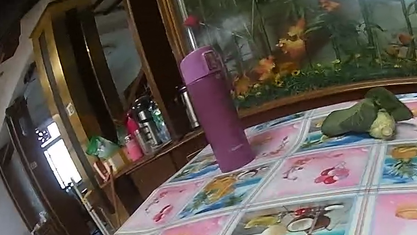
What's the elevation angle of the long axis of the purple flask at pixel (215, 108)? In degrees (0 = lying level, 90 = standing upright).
88°
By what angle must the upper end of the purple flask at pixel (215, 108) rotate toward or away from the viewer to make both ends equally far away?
turn it away from the viewer by 4°
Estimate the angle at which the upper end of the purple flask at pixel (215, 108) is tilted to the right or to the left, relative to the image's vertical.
to the left by 23°
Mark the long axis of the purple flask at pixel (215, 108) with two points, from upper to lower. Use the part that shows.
(192, 51) and (241, 167)
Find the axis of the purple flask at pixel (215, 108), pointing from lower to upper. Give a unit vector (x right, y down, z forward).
x=-0.43, y=-0.90, z=-0.09
